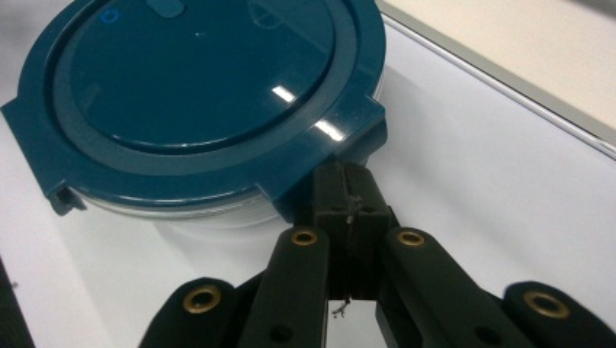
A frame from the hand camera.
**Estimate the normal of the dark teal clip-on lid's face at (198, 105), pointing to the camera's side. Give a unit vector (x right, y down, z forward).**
x=-0.04, y=-0.38, z=-0.92

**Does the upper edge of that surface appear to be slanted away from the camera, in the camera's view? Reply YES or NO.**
YES

